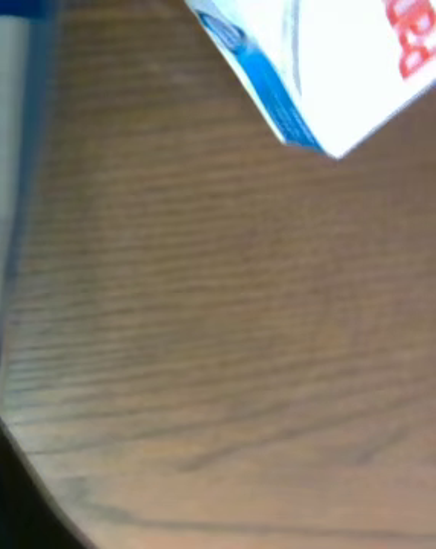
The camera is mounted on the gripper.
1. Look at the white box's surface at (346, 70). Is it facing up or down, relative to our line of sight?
down
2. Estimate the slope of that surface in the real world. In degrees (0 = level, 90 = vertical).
7 degrees
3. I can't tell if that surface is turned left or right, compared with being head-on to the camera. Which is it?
right
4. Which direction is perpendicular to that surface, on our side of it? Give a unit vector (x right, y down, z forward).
x=0.37, y=0.53, z=-0.76
